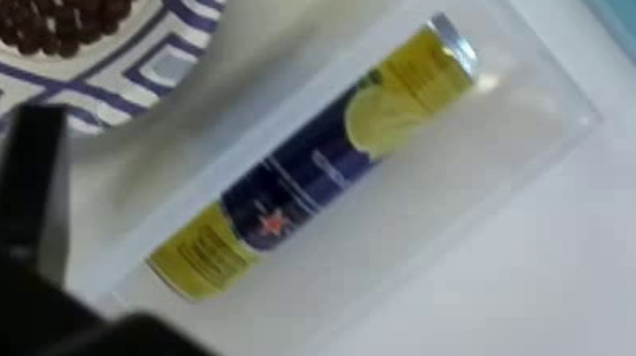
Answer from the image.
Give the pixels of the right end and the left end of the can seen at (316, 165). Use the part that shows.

(465, 38) and (168, 290)

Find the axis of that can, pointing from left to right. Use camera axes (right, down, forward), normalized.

x=0.75, y=-0.64, z=-0.15

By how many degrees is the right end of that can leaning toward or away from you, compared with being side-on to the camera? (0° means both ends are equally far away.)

8° toward

